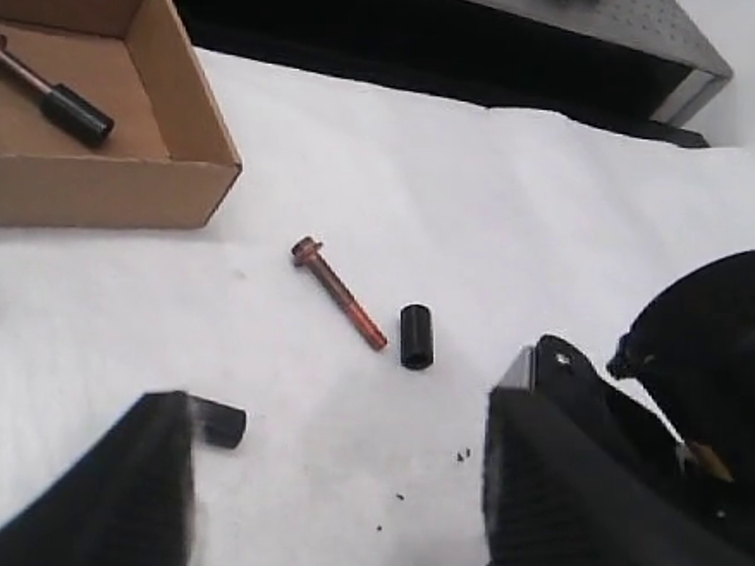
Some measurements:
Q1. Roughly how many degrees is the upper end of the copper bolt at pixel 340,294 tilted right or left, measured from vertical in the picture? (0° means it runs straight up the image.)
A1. 39 degrees left.

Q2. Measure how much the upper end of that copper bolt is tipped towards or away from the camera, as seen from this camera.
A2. 5 degrees away.

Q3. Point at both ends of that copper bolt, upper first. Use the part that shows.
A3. 298,241 and 383,348

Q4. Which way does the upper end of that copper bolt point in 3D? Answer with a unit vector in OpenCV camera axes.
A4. x=-0.63, y=-0.77, z=0.08

